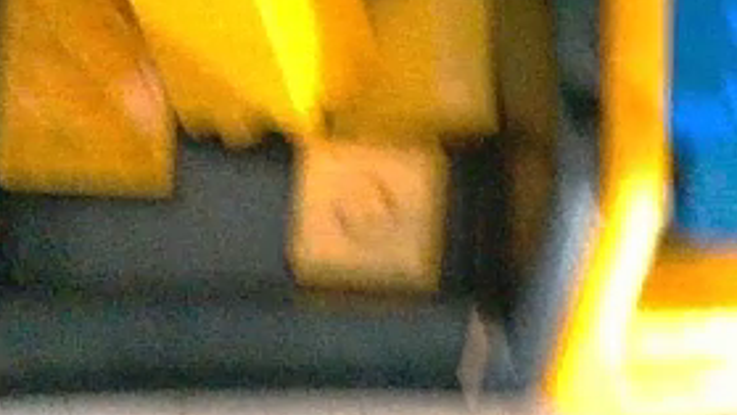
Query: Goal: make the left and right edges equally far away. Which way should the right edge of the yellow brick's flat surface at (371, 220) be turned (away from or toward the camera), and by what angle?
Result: turn it toward the camera by 3 degrees
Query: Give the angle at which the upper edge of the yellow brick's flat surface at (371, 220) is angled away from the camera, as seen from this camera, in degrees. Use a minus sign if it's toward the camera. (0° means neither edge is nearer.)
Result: 0
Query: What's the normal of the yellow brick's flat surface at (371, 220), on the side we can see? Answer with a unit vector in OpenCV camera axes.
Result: [0.06, -0.01, -1.00]
